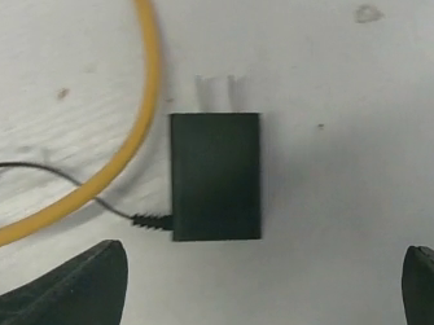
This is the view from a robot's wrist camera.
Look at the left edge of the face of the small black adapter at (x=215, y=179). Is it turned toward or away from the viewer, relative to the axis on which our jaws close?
Toward.
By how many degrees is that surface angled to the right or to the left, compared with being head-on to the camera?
Right by 4°.
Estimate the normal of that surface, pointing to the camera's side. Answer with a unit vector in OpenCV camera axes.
[0.08, -0.02, -1.00]
